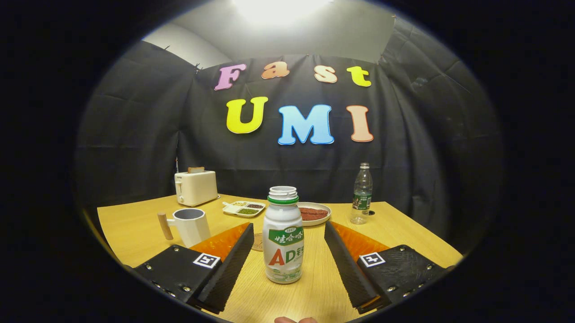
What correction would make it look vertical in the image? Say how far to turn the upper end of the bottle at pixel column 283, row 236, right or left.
turn it left by 2°
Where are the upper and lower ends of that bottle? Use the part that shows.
column 285, row 186 and column 281, row 284
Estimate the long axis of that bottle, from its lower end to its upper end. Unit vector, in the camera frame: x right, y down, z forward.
(0.04, -0.99, 0.11)
